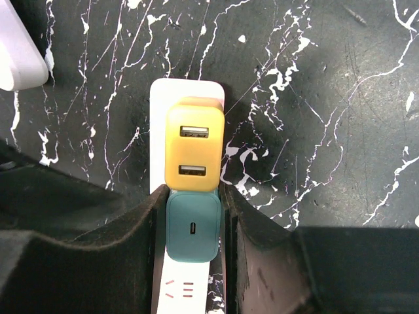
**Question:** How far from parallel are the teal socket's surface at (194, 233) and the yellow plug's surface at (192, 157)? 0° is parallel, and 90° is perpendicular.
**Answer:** 2 degrees

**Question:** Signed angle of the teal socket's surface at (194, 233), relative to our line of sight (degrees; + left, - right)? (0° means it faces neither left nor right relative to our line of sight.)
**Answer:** 5

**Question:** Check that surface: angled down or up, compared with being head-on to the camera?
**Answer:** down

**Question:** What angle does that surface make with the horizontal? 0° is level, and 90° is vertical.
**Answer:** 19 degrees

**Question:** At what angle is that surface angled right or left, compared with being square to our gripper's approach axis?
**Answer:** left by 3 degrees

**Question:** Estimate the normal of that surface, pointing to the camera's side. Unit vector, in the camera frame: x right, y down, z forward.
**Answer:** [-0.02, 0.24, -0.97]

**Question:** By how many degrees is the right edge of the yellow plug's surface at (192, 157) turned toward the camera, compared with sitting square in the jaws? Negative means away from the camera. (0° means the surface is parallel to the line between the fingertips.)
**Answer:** 3

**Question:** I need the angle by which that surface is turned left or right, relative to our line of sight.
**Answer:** left by 6 degrees

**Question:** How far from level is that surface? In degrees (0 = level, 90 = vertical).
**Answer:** 18 degrees

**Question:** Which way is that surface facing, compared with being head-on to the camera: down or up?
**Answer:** down

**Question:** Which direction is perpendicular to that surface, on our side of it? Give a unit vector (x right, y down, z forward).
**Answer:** [-0.03, 0.22, -0.98]

